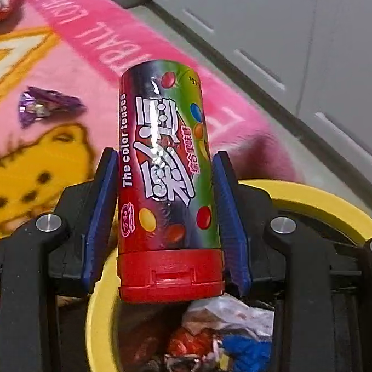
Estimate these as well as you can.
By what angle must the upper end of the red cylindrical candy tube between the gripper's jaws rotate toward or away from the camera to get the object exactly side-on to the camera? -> turn it toward the camera by 23 degrees
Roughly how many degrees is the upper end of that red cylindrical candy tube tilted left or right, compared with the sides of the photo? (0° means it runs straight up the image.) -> left by 2 degrees
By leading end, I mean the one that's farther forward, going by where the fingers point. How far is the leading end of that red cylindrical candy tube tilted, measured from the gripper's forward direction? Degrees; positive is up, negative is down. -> 37
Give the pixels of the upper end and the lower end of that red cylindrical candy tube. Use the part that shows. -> (163, 59) and (171, 303)
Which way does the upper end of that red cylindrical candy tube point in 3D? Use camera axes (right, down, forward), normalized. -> x=-0.06, y=-0.94, z=0.32
